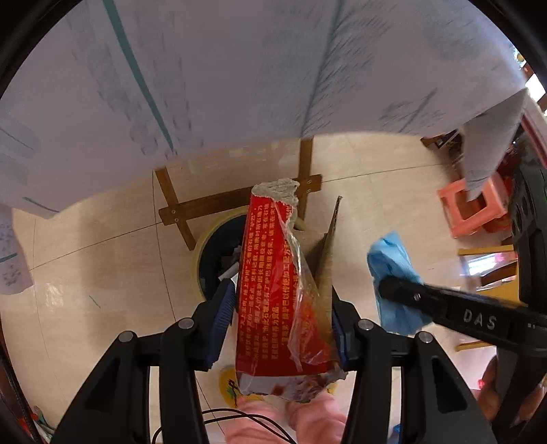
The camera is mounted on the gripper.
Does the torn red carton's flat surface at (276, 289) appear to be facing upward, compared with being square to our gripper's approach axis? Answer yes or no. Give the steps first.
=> Normal (right, down, forward): x=-0.25, y=-0.48, z=-0.84
Fingers: x=-0.01, y=-0.22, z=0.98
Result: yes
